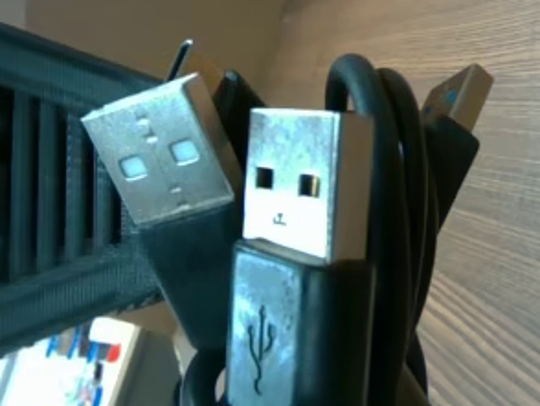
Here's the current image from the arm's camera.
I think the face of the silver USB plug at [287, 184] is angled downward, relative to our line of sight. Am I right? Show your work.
Normal (right, down, forward): x=-0.76, y=-0.11, z=-0.64
Result: no
